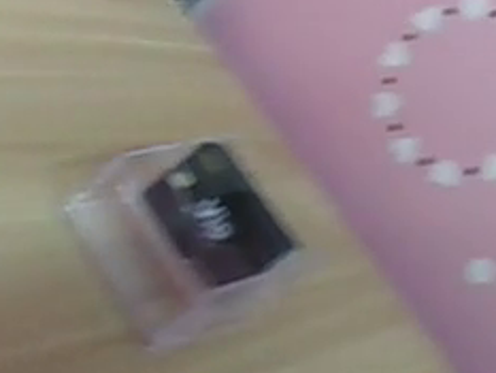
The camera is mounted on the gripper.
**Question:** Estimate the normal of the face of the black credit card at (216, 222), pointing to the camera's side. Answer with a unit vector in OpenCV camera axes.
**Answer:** x=-0.05, y=-0.39, z=-0.92

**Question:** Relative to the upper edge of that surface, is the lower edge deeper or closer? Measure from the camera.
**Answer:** Closer.

